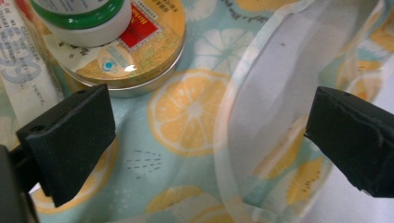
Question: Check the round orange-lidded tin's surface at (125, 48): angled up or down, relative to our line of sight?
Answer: Up

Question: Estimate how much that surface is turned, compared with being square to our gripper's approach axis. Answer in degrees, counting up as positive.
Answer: 34

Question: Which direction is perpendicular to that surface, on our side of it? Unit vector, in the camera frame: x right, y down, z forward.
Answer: [0.10, -0.29, -0.95]

